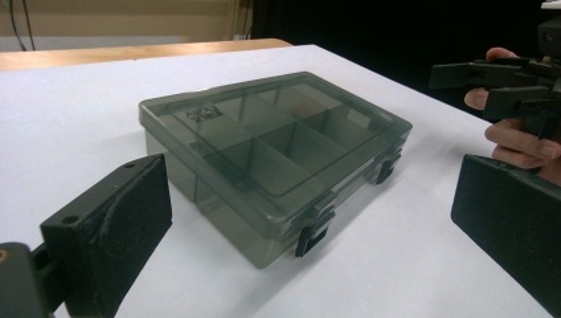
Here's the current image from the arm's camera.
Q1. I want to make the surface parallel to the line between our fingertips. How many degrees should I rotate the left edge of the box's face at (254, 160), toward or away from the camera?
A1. Turn it 13 degrees away from the camera.

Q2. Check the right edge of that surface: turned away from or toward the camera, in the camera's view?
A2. Away from the camera.

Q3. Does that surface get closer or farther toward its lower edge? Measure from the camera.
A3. Closer.

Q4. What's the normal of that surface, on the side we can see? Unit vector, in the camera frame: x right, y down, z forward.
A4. (0.22, -0.81, -0.54)

